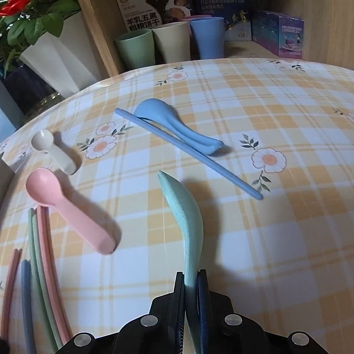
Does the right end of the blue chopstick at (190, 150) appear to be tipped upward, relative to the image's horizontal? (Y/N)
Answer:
N
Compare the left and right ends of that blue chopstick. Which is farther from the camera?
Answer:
The left end.
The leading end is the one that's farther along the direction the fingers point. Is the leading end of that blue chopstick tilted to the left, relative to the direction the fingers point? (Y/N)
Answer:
Y
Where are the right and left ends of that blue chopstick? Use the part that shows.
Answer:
(262, 199) and (115, 109)
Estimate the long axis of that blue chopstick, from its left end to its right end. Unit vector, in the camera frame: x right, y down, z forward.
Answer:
(0.64, 0.49, -0.59)
